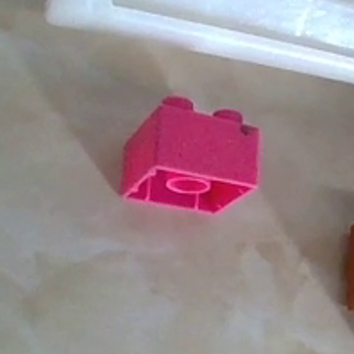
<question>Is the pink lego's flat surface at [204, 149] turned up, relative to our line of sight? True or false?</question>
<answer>True</answer>
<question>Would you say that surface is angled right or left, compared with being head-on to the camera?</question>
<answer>Right</answer>
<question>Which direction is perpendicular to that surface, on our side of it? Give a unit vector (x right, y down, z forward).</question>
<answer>(0.33, -0.31, -0.89)</answer>
